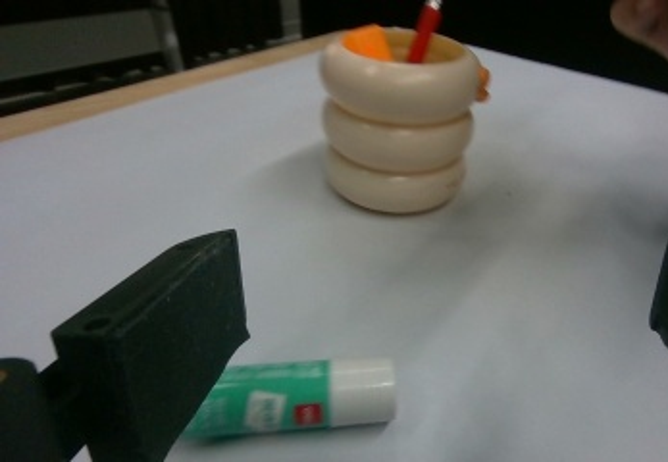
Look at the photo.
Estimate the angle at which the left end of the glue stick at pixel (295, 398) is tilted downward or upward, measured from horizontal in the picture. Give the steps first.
Ends: left (185, 411); right (394, 386)
Result: down by 7 degrees
